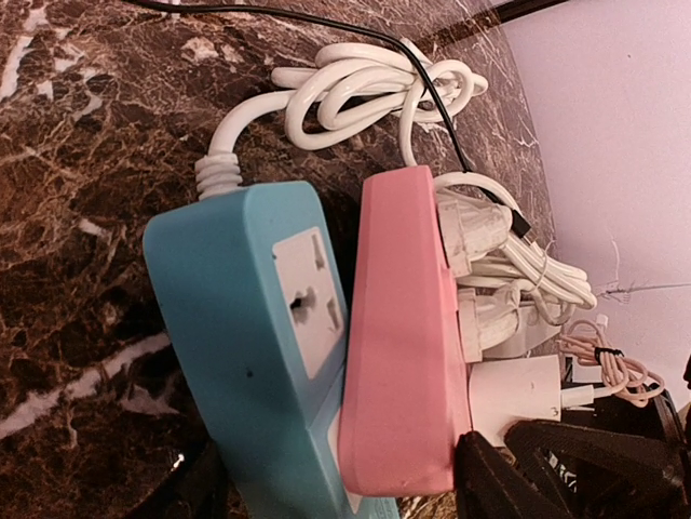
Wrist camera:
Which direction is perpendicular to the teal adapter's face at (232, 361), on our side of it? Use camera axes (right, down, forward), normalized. (-0.10, 0.13, -0.99)
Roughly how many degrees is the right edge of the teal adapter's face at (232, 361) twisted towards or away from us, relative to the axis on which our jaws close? 7° towards
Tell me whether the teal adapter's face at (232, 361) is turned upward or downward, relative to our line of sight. Down
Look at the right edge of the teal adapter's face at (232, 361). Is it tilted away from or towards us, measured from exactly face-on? Towards
